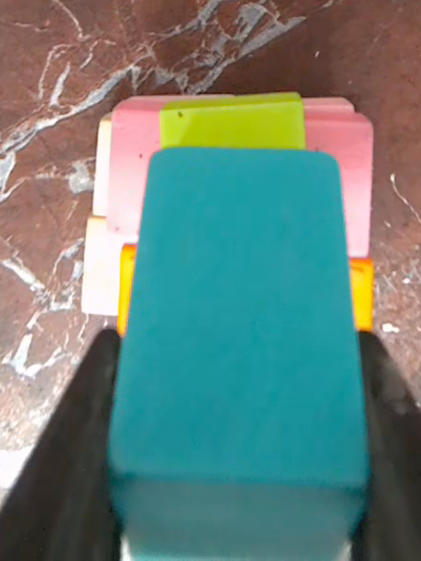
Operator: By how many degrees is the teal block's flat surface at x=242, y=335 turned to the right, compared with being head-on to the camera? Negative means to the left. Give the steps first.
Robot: Normal (right, down, forward): (0.00, -0.44, -0.90)
Result: 2
